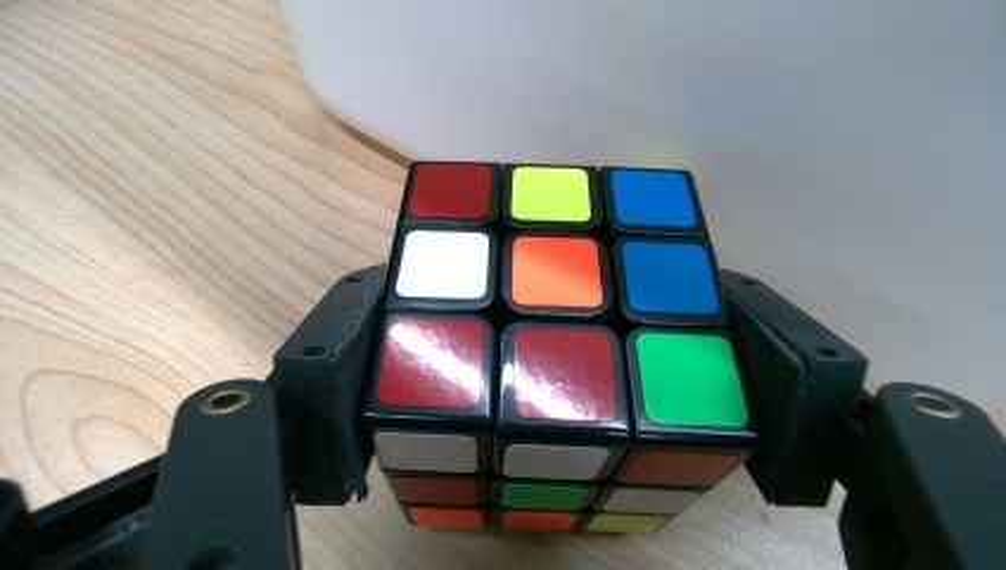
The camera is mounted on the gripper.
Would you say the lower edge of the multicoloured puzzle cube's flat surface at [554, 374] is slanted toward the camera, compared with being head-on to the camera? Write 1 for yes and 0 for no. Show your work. Normal (right, down, forward): [0.01, -0.57, -0.82]
Result: 1
